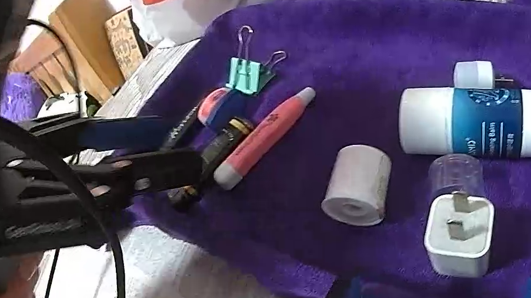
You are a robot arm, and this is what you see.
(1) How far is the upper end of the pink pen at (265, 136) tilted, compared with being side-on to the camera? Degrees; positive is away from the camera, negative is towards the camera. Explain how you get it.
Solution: Ends: upper (313, 89); lower (219, 185)
Axis, lower to upper (right, down, forward): x=0.69, y=-0.70, z=0.16
Result: 11
